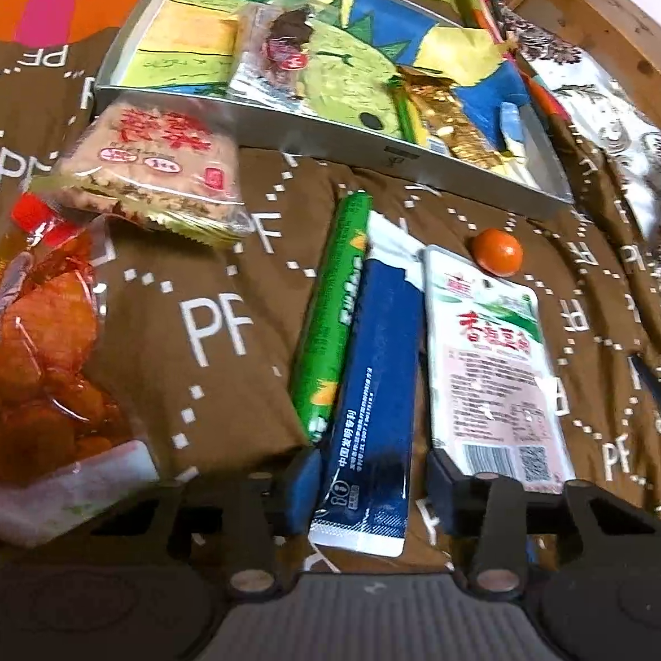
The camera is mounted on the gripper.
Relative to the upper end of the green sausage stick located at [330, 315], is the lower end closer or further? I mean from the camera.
Closer
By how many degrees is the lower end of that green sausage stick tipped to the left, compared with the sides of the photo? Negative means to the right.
12
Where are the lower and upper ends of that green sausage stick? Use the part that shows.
[304, 440] and [360, 190]
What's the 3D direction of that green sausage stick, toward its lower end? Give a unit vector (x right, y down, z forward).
x=-0.18, y=0.87, z=-0.46
